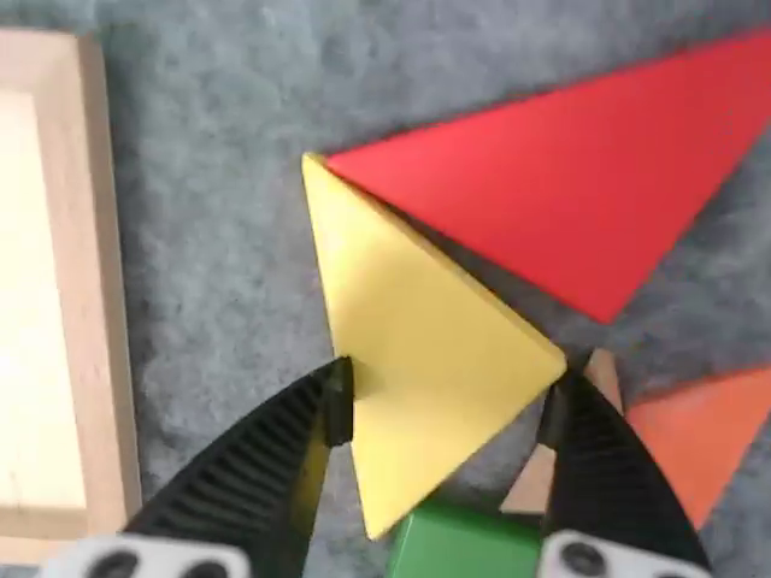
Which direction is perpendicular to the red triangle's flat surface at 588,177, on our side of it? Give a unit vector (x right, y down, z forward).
x=-0.07, y=0.32, z=-0.94
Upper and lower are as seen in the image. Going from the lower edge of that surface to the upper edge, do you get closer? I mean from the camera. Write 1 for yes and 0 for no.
1
